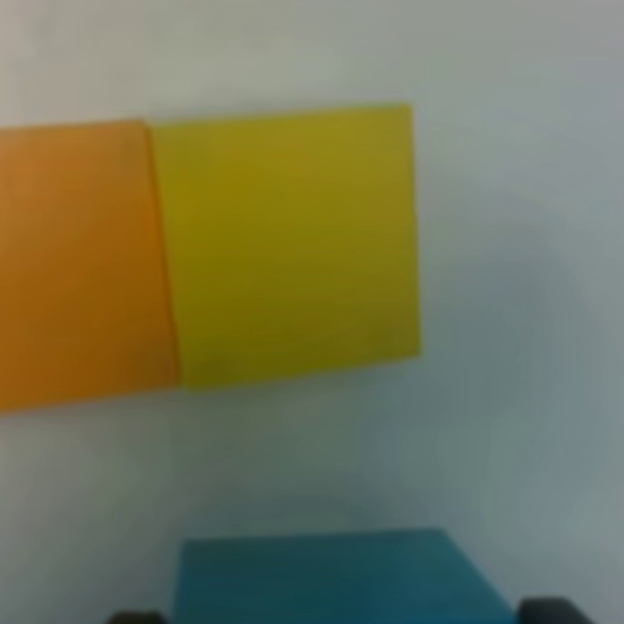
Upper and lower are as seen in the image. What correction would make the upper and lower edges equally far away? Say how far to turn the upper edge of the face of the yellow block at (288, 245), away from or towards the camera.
turn it away from the camera by 3 deg
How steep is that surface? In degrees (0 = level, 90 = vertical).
2 deg
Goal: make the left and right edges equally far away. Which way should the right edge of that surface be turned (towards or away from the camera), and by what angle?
turn it towards the camera by 14 deg
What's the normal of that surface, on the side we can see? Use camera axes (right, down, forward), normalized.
[0.26, 0.12, -0.96]
